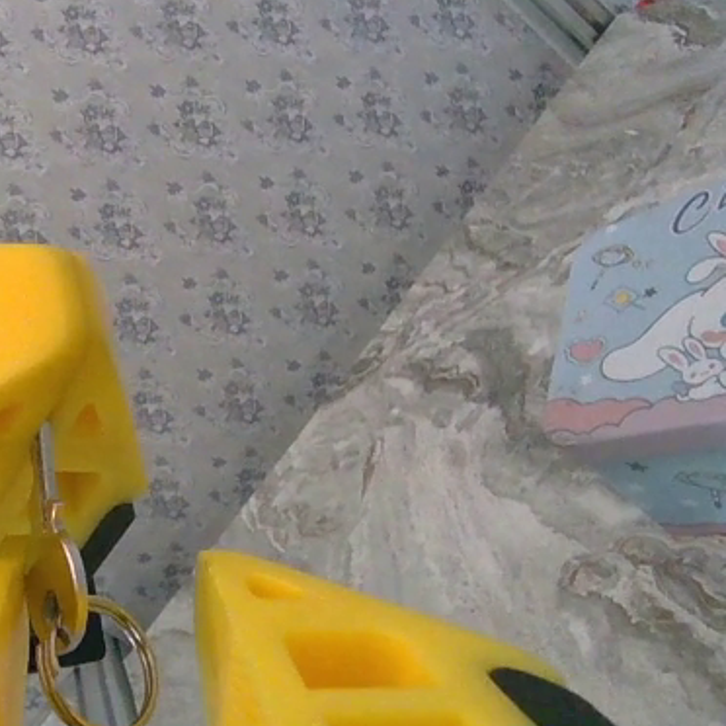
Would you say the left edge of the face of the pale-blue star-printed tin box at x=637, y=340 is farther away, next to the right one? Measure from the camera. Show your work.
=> Normal (right, down, forward): x=-0.69, y=-0.56, z=-0.46
Result: Yes.
